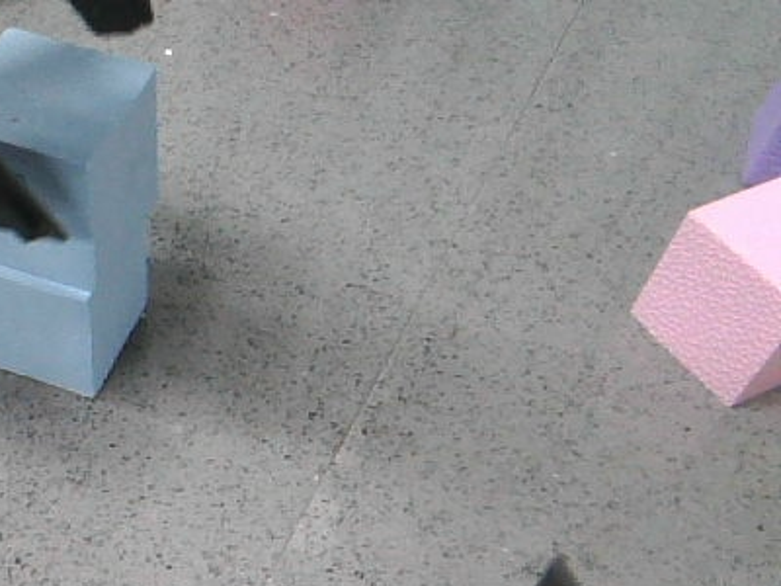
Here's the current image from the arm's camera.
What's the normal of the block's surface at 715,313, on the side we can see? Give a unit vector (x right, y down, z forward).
x=-0.80, y=0.31, z=-0.51
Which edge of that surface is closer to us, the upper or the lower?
upper
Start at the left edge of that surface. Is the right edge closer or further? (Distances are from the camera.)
closer
